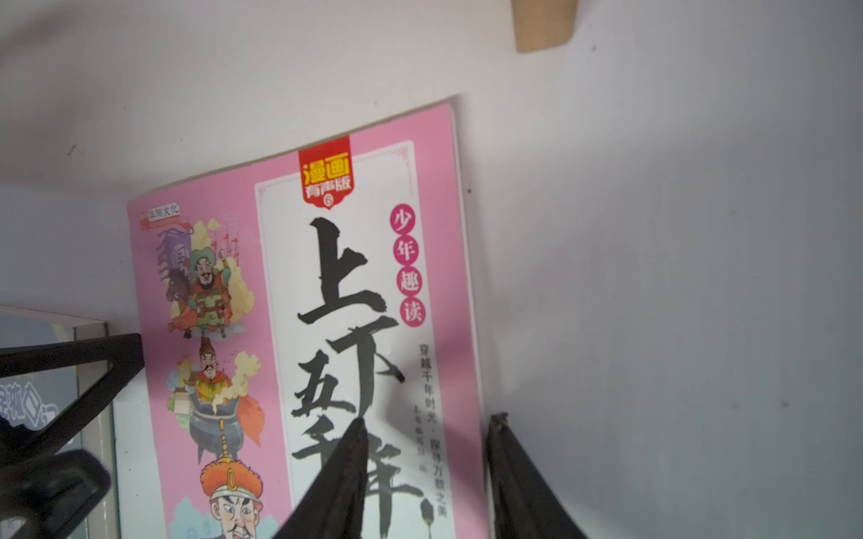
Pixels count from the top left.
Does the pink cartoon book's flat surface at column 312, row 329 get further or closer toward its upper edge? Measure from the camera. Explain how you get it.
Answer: Normal (right, down, forward): x=-0.34, y=0.08, z=-0.94
Result: Closer.
